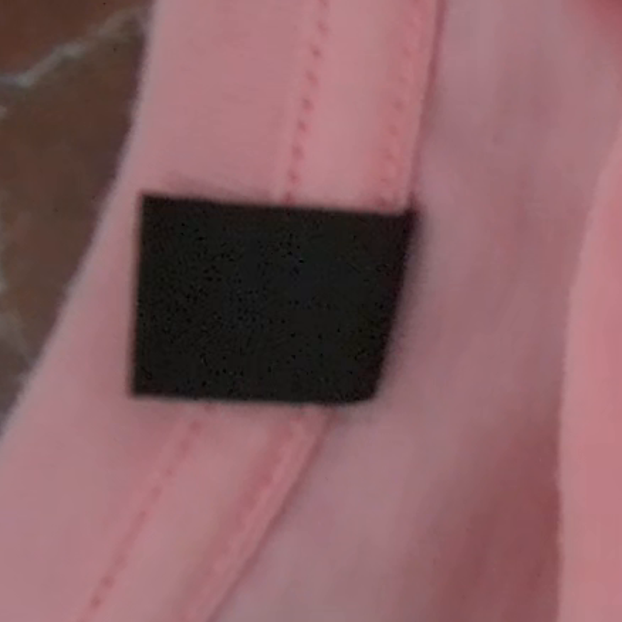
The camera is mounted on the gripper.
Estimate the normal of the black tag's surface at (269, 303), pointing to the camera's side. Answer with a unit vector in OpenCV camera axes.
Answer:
(-0.18, 0.12, -0.98)
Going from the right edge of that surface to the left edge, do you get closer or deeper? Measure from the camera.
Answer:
Deeper
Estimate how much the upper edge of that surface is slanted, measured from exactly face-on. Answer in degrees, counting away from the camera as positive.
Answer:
-7
